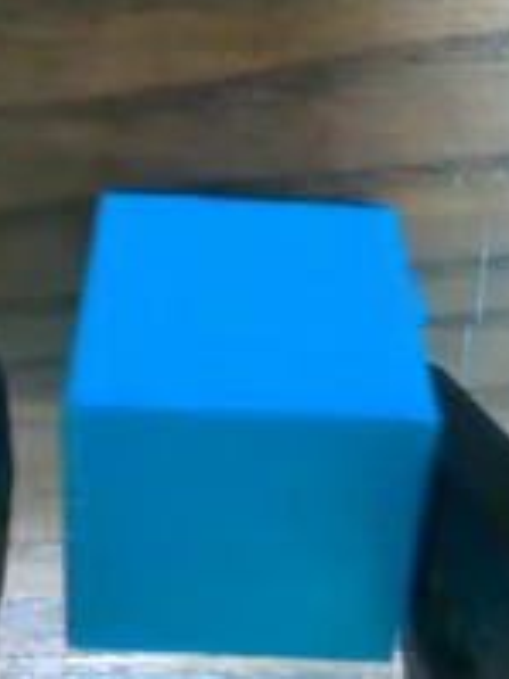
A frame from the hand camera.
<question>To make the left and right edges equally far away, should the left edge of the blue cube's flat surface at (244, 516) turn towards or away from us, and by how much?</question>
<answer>0°.</answer>
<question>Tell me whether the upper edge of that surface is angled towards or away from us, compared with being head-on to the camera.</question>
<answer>Towards us.</answer>
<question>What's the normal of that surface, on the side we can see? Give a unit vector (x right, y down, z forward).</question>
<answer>(0.01, 0.57, -0.82)</answer>
